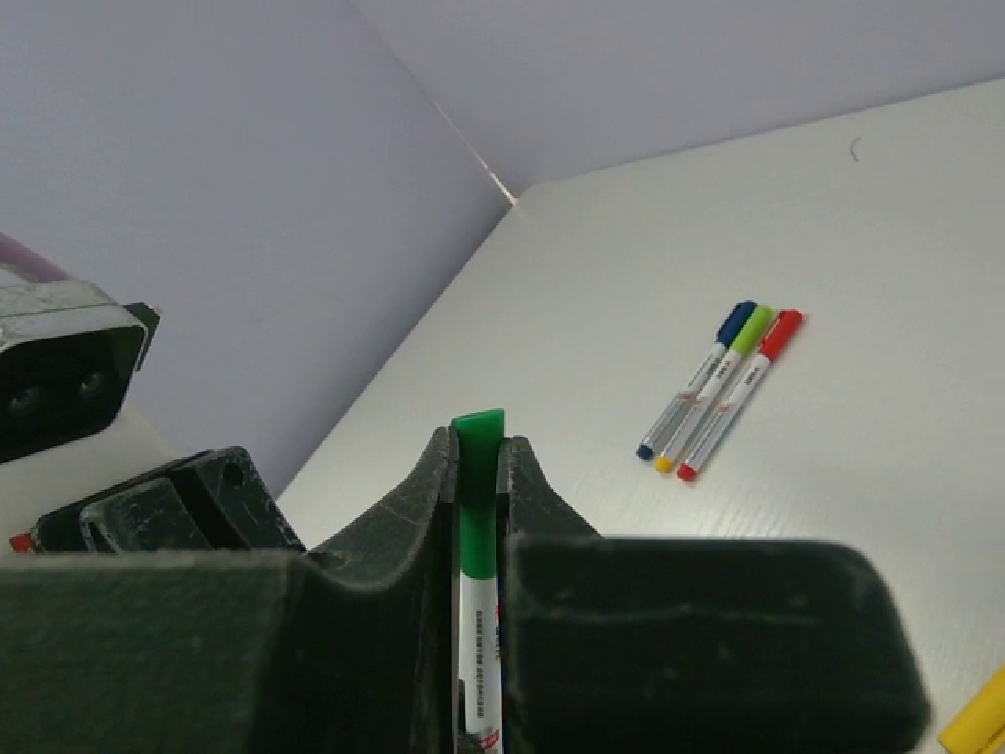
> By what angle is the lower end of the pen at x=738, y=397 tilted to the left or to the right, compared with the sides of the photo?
34° left
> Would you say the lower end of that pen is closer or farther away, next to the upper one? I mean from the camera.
Closer
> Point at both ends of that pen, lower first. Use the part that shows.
x=683, y=480 and x=796, y=310
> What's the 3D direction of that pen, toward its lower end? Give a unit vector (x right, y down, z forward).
(-0.61, 0.77, -0.20)
